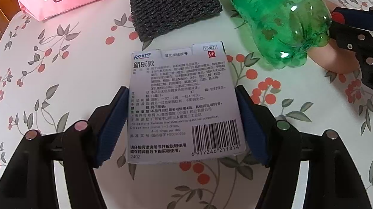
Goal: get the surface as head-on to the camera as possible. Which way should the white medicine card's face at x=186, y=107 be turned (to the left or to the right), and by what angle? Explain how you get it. Normal (right, down, forward): (-0.07, -0.34, -0.94)
Result: turn it 4° right
